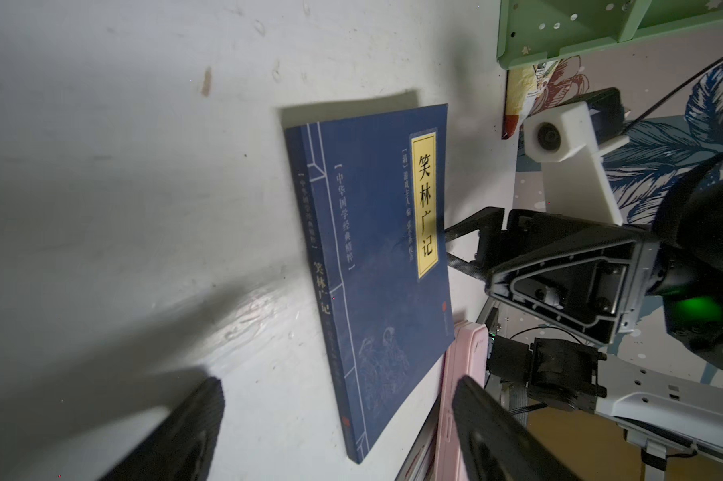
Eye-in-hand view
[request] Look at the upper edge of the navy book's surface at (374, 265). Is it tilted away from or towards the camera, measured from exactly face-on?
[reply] towards the camera
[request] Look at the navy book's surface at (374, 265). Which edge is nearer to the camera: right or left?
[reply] the left edge
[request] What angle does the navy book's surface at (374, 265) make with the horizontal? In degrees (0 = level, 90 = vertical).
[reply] 4 degrees
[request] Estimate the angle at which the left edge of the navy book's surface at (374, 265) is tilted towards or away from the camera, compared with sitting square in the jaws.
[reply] towards the camera by 45 degrees
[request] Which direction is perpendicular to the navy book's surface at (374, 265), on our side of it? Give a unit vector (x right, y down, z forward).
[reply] (0.78, 0.15, -0.61)
